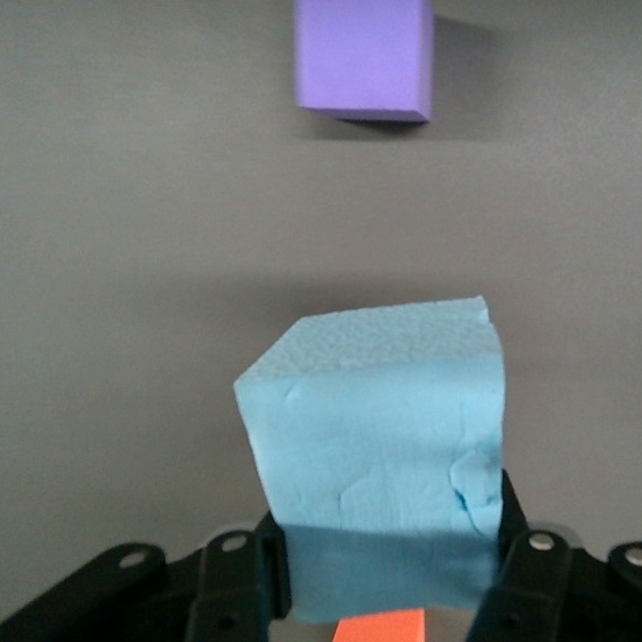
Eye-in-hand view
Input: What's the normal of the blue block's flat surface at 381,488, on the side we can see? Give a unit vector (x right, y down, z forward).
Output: [-0.22, 0.24, -0.95]
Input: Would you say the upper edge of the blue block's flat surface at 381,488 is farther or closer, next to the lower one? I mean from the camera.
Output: closer
